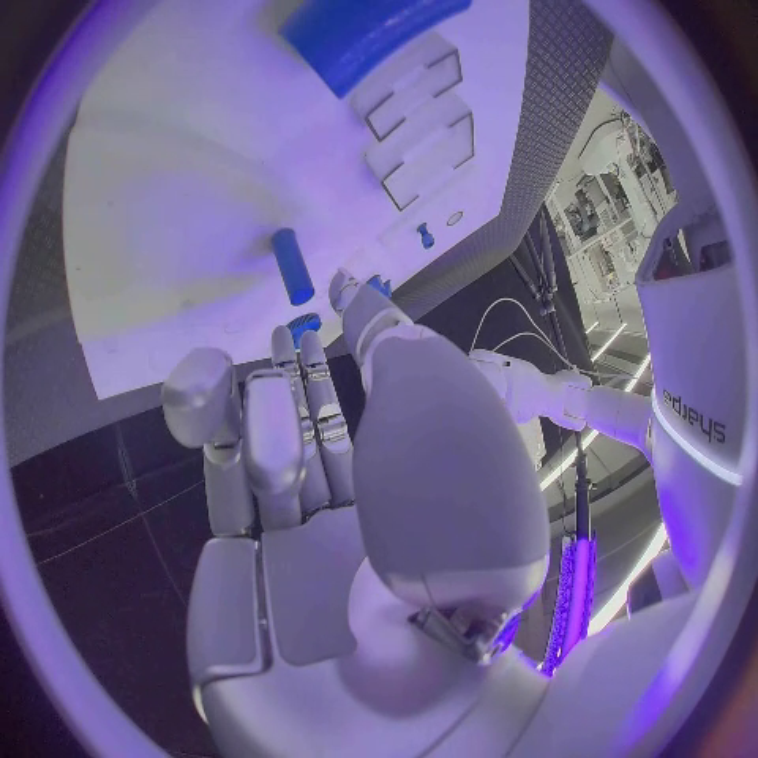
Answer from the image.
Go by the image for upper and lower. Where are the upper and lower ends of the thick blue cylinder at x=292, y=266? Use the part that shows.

x=279, y=230 and x=306, y=301

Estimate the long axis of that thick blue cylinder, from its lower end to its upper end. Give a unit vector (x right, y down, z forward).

[-0.47, -0.88, 0.04]

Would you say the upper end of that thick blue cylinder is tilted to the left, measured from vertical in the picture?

Yes

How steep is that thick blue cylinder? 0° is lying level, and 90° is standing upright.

87°

